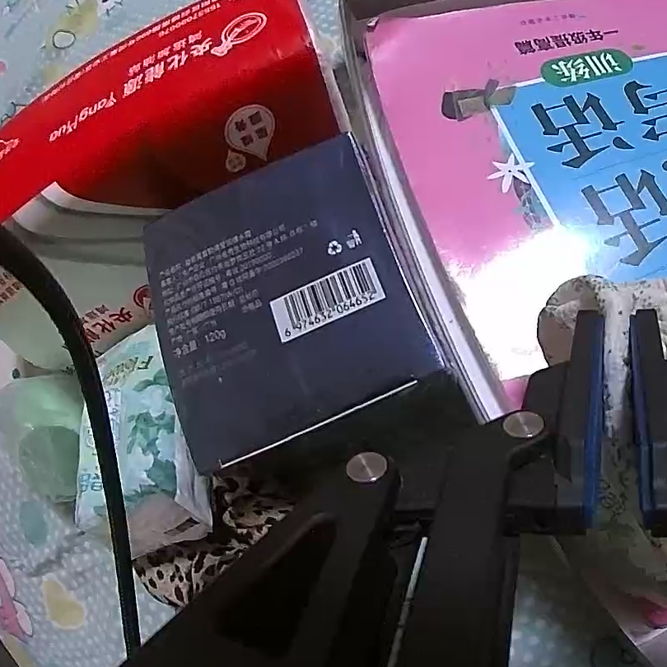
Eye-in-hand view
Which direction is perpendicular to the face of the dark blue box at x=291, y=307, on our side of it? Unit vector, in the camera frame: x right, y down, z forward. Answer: x=-0.28, y=-0.23, z=-0.93
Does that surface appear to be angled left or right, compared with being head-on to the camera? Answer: Left
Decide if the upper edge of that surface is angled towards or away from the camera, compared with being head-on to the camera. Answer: Away
